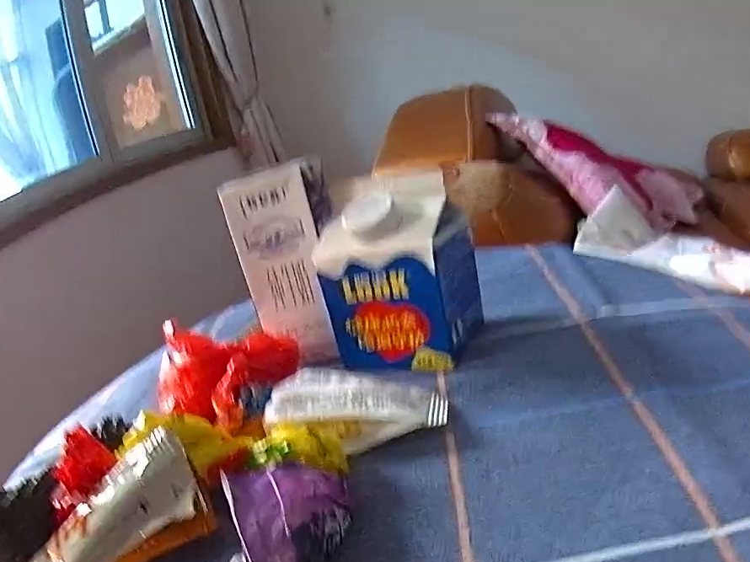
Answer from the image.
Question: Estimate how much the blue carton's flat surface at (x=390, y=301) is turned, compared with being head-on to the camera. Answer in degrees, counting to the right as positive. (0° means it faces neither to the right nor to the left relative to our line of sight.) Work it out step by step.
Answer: Normal (right, down, forward): x=-0.39, y=0.33, z=-0.86
Result: -23

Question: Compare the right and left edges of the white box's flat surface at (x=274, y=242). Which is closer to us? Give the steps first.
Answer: Normal (right, down, forward): x=-0.21, y=0.32, z=-0.92
Result: right

